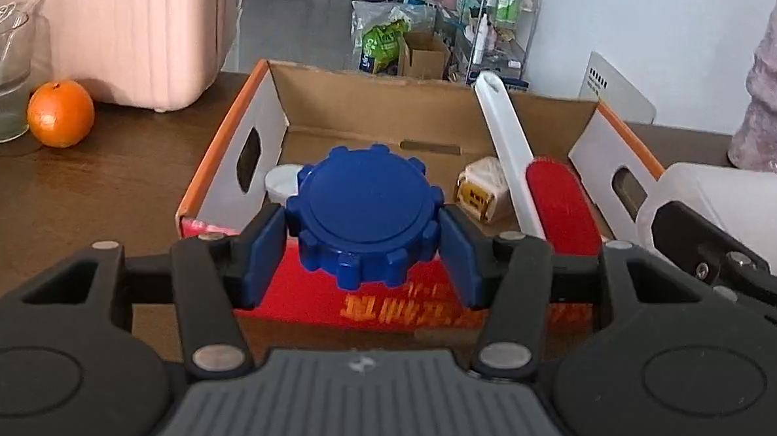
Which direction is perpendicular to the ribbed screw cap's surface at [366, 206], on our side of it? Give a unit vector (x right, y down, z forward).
(-0.03, -0.64, -0.77)
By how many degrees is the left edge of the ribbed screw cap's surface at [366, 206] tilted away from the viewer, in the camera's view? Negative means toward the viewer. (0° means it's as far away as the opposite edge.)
5
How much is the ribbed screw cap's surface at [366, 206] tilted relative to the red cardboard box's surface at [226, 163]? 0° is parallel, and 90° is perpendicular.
82 degrees
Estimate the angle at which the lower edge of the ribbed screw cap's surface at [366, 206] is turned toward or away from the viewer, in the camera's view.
41 degrees toward the viewer
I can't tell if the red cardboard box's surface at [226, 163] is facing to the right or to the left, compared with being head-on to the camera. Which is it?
To the right
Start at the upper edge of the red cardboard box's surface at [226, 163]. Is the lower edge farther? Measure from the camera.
No
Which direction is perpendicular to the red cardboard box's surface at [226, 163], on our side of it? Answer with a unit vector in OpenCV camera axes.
(0.98, -0.16, -0.09)
